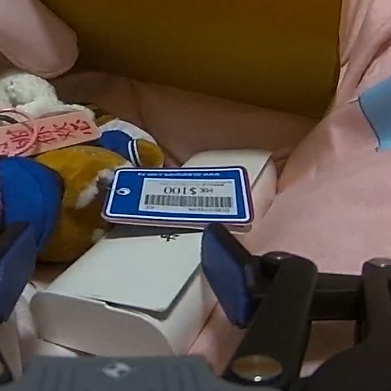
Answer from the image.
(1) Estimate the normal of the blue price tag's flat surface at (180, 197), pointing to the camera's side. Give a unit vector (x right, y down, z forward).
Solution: x=0.03, y=-0.78, z=-0.62
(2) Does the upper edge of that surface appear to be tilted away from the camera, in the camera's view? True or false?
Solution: True
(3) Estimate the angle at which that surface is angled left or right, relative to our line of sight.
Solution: 1° right
